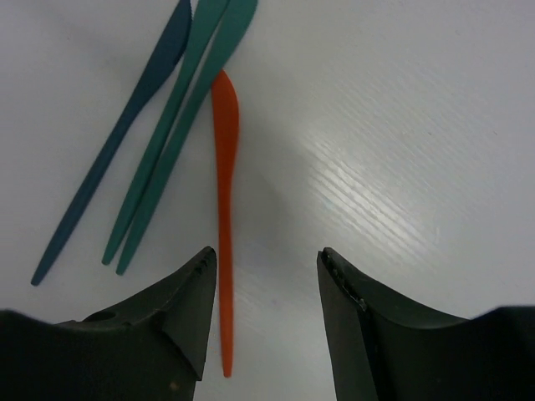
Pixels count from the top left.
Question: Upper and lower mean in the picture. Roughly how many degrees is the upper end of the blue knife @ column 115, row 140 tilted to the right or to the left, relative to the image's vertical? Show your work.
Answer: Ends: upper column 194, row 4; lower column 32, row 284
Result: 30 deg right

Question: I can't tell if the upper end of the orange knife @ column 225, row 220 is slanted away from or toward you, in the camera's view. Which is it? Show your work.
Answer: Ends: upper column 224, row 70; lower column 227, row 377
Axis, lower to upper (right, down, forward): [0.02, -0.98, -0.19]
Result: toward

